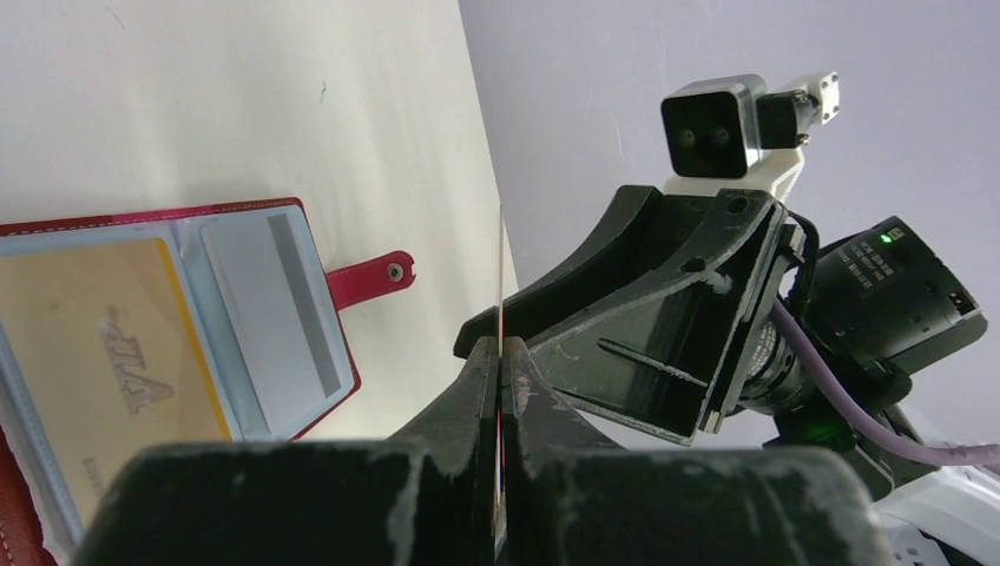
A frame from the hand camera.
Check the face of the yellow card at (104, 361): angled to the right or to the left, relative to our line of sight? To the right
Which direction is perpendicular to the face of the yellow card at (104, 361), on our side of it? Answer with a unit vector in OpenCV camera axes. [0.96, -0.18, -0.23]
